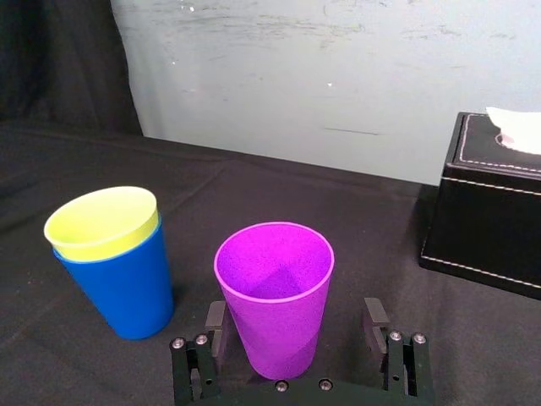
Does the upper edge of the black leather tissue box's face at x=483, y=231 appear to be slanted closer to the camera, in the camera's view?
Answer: Yes
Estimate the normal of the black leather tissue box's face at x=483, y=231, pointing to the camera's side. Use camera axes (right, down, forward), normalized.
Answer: x=-0.49, y=0.50, z=-0.71
